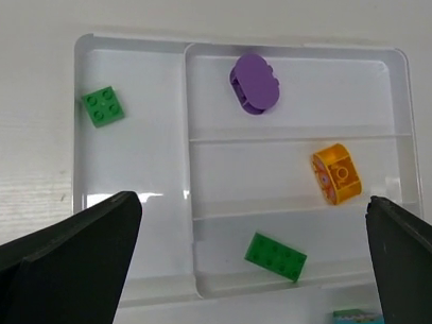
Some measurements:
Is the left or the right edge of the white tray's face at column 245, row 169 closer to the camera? The left edge
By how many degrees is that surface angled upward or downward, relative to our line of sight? Upward by 5°
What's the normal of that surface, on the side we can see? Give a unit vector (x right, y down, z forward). [0.14, -0.10, -0.98]
